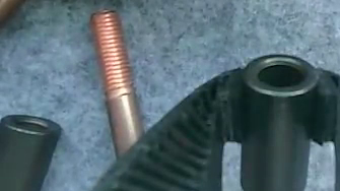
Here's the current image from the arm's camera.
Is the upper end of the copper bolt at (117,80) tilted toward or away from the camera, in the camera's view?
away from the camera
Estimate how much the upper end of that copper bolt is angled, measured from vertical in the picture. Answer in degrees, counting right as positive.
-11
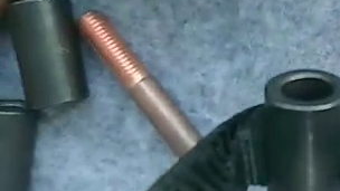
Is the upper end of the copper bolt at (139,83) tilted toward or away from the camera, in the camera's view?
away from the camera
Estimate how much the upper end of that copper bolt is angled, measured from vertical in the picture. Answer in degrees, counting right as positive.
-39
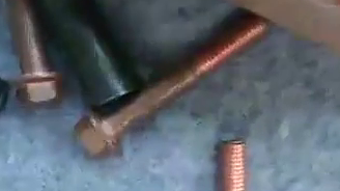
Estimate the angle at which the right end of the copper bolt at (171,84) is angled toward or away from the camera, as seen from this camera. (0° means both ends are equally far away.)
away from the camera by 7 degrees
